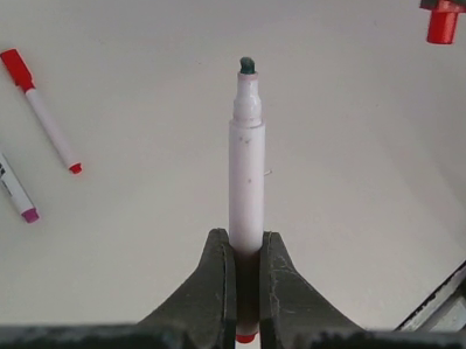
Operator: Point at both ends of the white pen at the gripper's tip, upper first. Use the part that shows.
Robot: <247, 57> and <248, 342>
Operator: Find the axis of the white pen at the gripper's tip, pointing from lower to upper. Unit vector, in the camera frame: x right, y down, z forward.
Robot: x=-0.01, y=-0.94, z=-0.33
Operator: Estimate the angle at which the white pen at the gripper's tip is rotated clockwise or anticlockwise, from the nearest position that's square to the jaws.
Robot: 1° clockwise
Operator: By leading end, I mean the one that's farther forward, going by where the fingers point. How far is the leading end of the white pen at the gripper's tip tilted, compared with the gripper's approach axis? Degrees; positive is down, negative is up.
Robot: -61
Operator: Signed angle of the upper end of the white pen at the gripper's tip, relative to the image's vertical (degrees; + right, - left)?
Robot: 0
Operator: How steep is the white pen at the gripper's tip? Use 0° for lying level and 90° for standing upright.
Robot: 35°
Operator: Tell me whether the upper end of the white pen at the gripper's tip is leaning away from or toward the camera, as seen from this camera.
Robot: toward
